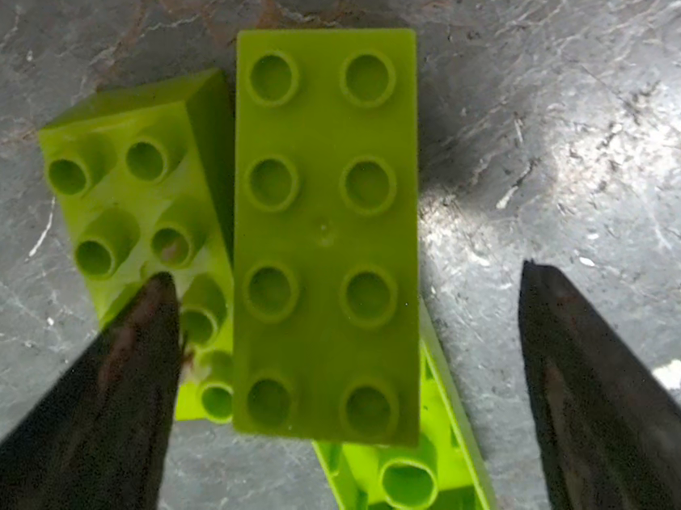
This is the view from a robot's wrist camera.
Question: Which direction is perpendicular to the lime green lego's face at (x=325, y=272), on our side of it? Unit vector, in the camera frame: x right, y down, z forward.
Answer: x=-0.14, y=0.26, z=-0.95

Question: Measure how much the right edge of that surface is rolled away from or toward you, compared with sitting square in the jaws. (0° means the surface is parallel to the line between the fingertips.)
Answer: toward by 7°

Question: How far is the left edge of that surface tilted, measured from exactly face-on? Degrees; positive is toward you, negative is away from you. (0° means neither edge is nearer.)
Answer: -10

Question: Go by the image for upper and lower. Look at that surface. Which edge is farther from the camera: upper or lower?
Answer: lower

